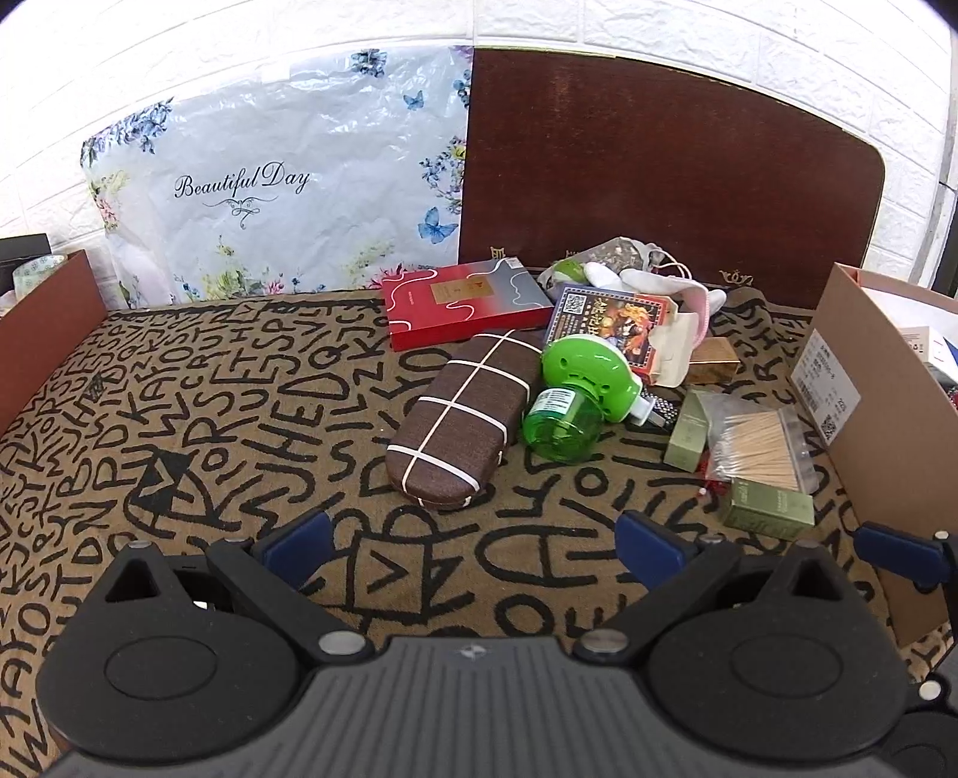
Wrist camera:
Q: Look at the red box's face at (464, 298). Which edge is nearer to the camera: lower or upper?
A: The lower edge.
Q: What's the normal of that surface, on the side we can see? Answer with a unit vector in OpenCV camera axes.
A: x=-0.04, y=-0.73, z=-0.68
